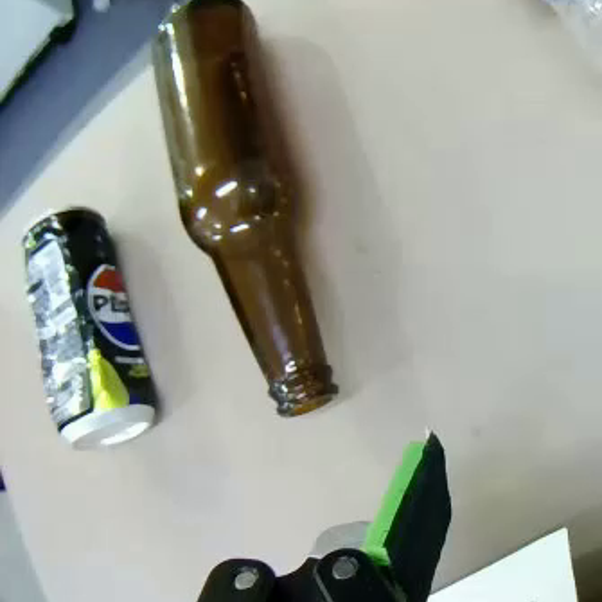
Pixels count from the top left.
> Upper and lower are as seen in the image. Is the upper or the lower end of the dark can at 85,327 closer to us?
the lower end
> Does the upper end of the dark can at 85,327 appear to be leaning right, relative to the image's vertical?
no
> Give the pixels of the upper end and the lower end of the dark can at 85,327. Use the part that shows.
62,210 and 117,443
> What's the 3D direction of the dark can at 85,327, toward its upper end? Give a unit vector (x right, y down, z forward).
[-0.34, -0.88, 0.33]
